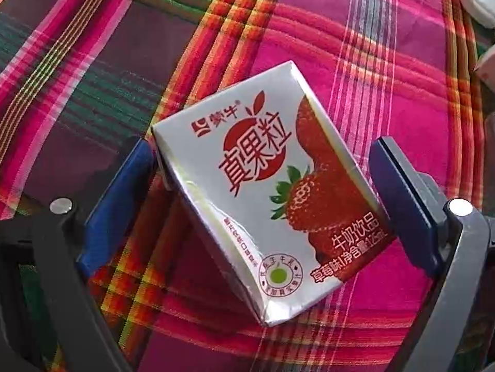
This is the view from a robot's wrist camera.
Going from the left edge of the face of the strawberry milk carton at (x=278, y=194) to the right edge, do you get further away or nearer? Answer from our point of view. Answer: Further away.
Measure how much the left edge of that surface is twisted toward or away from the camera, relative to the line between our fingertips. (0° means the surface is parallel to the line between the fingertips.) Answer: Toward by 8 degrees.
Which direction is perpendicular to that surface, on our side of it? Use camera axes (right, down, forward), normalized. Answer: x=0.13, y=-0.10, z=-0.99
